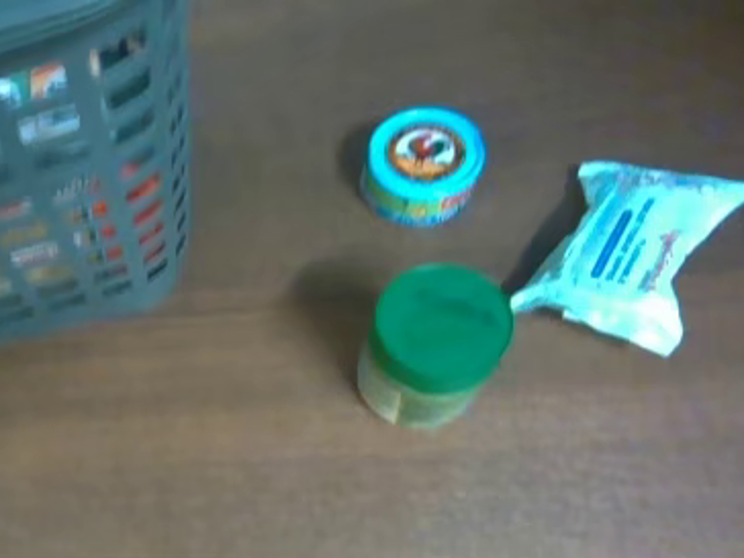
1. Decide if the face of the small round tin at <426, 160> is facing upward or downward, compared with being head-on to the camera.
Up.
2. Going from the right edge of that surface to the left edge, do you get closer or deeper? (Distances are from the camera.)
Closer.
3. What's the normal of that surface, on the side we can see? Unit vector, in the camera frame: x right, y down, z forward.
(0.13, -0.44, -0.89)
